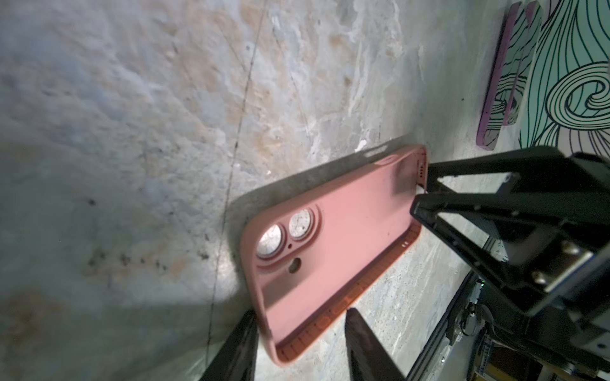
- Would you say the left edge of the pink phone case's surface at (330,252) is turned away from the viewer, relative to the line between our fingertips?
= no
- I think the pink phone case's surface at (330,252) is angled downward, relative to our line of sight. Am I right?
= yes
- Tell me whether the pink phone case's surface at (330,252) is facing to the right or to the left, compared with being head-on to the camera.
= right
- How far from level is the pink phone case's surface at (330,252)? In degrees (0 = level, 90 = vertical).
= 1 degree
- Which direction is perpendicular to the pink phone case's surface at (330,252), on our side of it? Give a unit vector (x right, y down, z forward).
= x=0.62, y=0.20, z=-0.76
